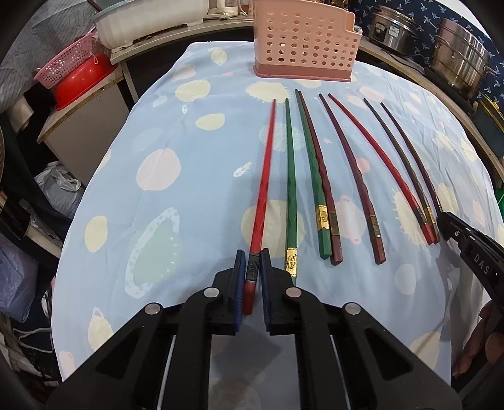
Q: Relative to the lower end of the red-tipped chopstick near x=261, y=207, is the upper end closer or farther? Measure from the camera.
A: farther
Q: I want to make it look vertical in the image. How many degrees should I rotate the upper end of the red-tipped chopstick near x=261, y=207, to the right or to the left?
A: turn it to the left by 8 degrees
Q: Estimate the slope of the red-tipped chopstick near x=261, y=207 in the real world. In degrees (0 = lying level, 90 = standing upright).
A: 1 degree
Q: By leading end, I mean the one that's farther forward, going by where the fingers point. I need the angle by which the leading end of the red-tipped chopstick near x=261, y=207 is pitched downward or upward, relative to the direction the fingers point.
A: upward by 43 degrees
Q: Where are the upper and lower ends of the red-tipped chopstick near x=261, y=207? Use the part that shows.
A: x=274, y=99 and x=245, y=314
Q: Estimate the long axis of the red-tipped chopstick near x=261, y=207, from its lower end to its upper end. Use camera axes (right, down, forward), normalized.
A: [0.14, -0.84, 0.52]
